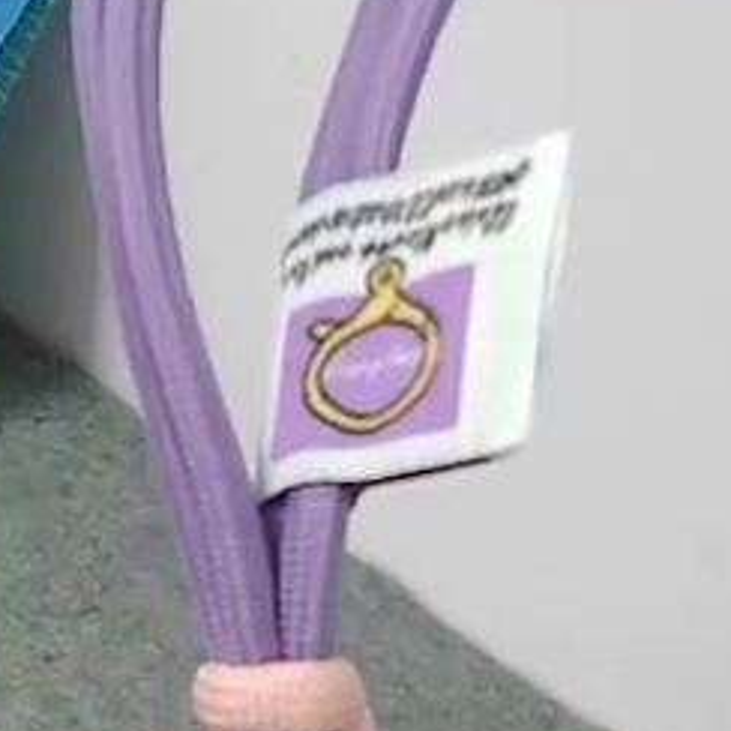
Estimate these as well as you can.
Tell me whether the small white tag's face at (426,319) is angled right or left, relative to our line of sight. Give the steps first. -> Normal (right, down, forward): x=-0.49, y=-0.28, z=-0.83
Result: Left
